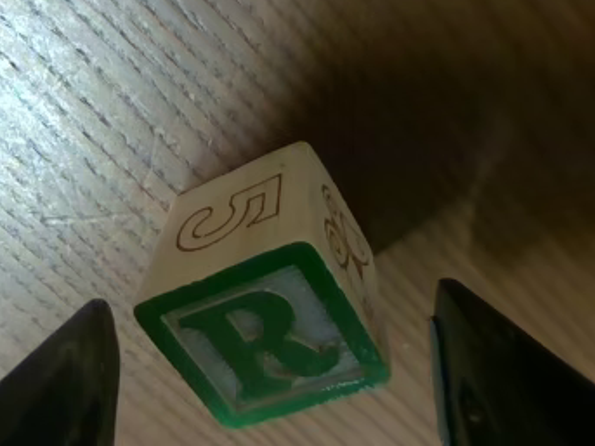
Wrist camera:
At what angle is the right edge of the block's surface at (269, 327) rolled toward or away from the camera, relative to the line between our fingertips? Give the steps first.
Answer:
Normal (right, down, forward): x=0.02, y=0.54, z=-0.84
Line between the fingertips: x=1.00, y=0.00, z=0.06
Result: Toward the camera by 2 degrees.
